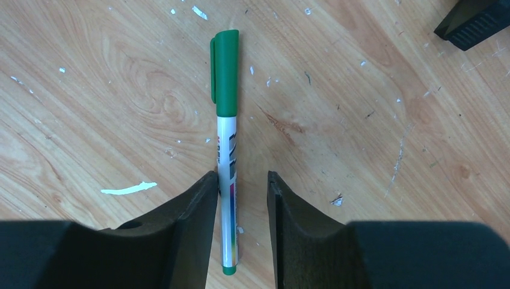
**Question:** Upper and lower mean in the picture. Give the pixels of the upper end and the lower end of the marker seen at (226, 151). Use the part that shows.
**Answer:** (223, 30) and (231, 274)

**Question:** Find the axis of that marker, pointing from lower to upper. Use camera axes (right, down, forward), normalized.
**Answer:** [0.00, -0.96, -0.28]

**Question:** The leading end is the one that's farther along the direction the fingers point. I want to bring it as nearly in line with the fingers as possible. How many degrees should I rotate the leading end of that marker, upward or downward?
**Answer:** turn it 56° downward

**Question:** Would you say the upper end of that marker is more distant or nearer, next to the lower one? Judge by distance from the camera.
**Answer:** nearer

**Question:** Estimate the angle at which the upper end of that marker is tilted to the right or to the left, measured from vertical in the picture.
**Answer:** 2° to the left

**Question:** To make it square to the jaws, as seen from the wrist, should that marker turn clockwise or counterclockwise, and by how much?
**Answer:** 0°

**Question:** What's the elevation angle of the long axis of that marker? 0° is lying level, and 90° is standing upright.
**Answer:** 0°

